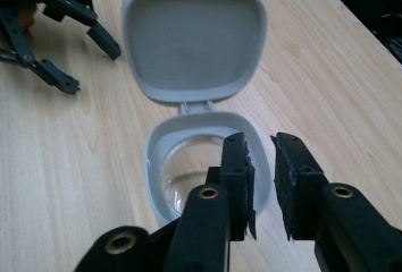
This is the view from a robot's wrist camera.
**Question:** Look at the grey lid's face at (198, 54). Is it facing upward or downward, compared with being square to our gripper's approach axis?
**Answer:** Down

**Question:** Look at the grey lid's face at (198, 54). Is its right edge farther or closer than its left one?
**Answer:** Farther

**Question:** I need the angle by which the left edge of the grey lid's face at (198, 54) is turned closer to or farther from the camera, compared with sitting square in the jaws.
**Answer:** 15 degrees closer

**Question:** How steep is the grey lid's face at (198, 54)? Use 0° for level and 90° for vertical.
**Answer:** 79 degrees

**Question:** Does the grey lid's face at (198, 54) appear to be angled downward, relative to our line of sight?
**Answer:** Yes

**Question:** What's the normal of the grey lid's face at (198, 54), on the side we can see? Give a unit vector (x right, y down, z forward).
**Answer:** x=0.16, y=0.75, z=-0.64

